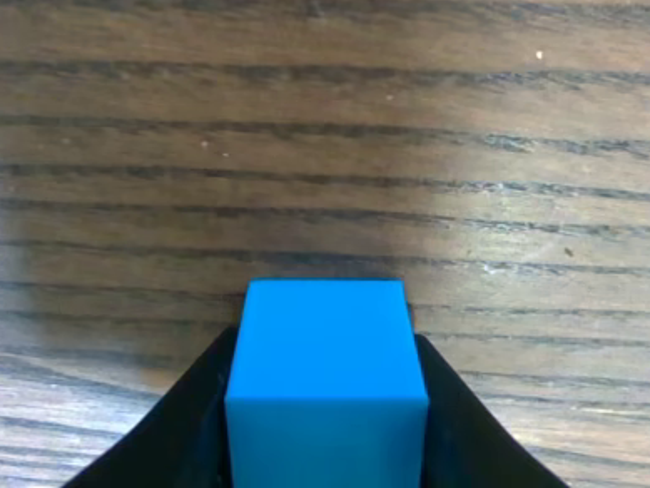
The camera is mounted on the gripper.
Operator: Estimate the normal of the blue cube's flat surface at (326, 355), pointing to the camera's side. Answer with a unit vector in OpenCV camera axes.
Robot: x=0.04, y=-0.82, z=-0.56
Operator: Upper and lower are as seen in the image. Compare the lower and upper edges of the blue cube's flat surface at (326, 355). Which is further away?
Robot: Upper.
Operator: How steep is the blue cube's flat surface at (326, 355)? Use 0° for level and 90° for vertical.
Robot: 84 deg.
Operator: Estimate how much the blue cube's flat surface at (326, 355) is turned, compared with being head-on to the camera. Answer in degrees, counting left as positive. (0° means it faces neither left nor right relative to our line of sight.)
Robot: -3
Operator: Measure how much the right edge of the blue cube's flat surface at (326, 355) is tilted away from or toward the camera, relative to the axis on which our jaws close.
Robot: 4 deg away.
